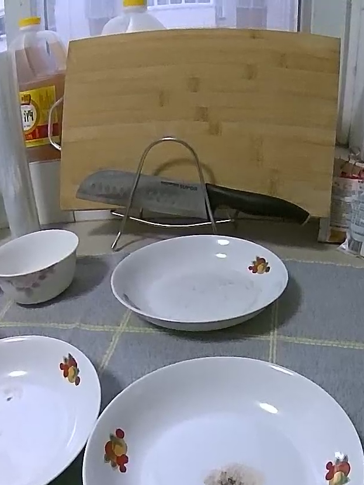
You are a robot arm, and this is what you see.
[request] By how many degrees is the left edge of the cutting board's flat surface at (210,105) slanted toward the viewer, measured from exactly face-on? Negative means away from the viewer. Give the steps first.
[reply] Normal (right, down, forward): (-0.17, 0.11, -0.98)
Result: -6
